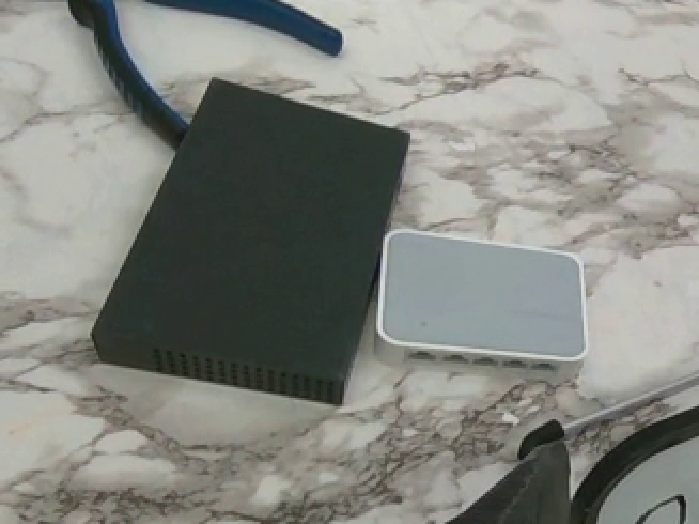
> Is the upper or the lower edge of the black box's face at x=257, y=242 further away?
Upper.
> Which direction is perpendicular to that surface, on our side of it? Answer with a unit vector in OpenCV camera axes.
[0.08, -0.58, -0.81]
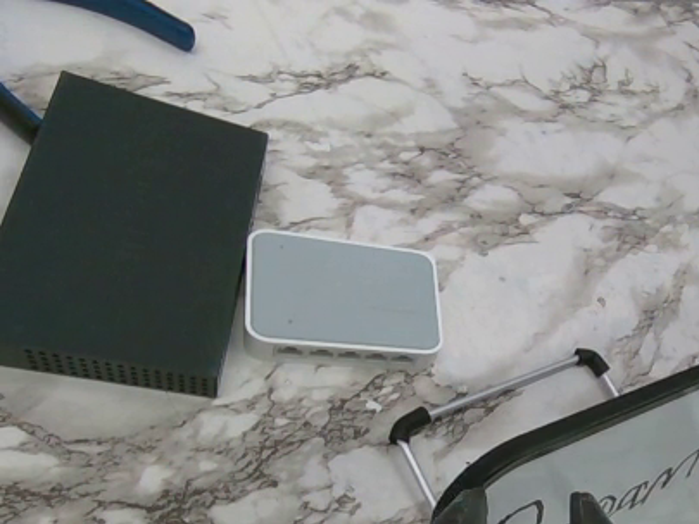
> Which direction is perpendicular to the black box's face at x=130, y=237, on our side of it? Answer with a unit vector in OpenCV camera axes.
[0.21, -0.56, -0.80]
